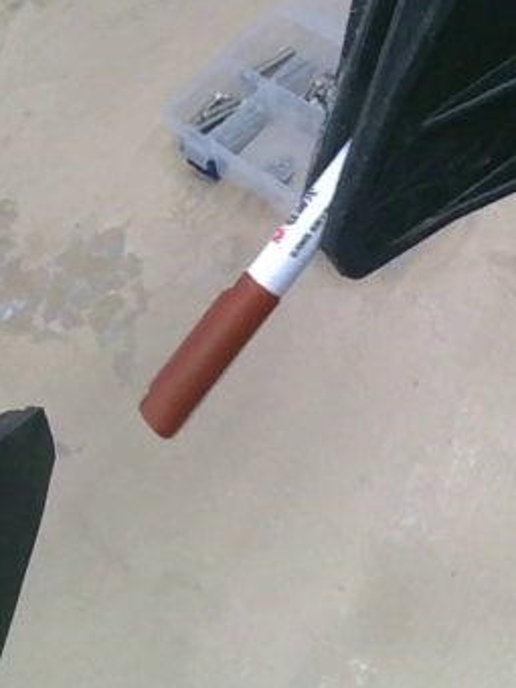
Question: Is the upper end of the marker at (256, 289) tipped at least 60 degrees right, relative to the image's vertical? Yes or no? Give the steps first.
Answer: Ends: upper (359, 154); lower (150, 428)
Result: No

